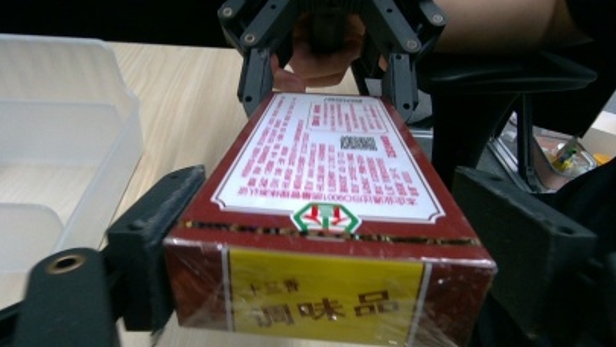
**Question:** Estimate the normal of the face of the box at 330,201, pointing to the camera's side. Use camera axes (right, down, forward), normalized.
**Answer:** (0.03, -0.86, -0.51)

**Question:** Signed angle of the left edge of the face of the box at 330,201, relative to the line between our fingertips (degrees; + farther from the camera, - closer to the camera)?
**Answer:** -1

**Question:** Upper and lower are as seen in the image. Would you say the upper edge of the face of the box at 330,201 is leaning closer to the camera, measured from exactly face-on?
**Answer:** No

